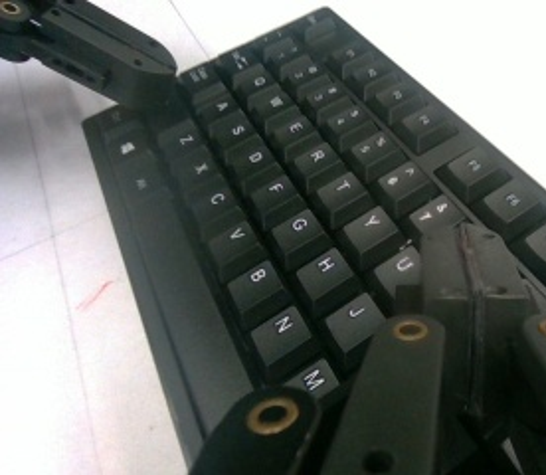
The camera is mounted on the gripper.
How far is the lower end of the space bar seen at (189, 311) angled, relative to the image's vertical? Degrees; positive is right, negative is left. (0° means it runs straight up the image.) 21
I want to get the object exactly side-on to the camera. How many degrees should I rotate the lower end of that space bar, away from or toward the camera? turn it 39 degrees away from the camera
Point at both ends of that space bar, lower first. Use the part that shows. (232, 423) and (146, 198)
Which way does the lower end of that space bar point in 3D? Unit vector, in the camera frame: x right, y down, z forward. (0.37, 0.66, -0.65)
